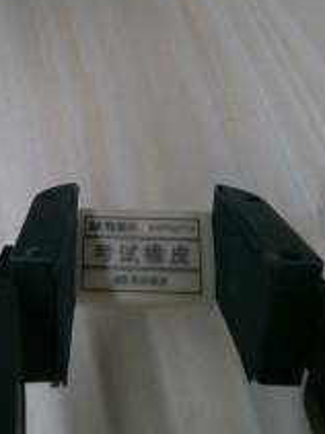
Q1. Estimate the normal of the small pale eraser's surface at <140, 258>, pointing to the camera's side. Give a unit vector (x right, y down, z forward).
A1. [0.08, -0.15, -0.98]

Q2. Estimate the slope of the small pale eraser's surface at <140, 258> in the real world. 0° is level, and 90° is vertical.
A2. 10°

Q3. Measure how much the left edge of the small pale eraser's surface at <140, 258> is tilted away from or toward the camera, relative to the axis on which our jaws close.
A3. 3° away from the camera

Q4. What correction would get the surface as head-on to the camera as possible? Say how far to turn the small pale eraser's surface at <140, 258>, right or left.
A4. turn it 2° left

